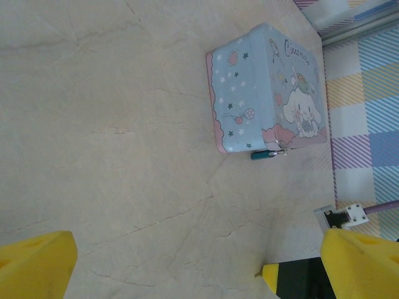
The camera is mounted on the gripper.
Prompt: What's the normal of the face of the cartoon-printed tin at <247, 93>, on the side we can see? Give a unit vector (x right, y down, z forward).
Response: (-0.69, 0.04, -0.72)

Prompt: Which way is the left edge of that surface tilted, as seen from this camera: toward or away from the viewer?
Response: away

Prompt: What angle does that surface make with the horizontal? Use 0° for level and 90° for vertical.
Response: 89 deg

